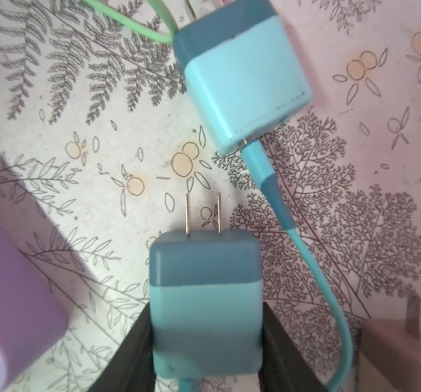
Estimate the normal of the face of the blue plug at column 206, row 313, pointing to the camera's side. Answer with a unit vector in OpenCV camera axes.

(0.03, 0.01, -1.00)

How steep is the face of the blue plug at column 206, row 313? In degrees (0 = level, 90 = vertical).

2°.

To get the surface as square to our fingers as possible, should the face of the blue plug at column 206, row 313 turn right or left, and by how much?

0°.

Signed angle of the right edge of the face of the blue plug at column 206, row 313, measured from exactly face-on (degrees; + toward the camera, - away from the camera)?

-1

